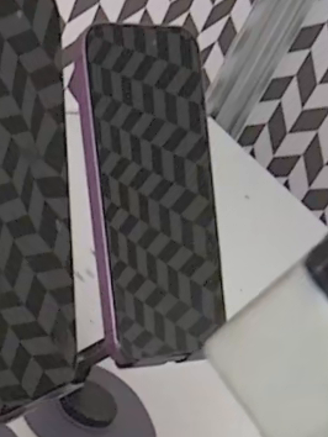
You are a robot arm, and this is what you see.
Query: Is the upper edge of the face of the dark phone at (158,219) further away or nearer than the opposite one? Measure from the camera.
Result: further away
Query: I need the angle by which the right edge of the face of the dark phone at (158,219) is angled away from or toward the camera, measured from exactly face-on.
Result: away by 39°
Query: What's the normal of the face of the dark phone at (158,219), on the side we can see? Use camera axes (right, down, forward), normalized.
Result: x=0.62, y=-0.25, z=-0.74
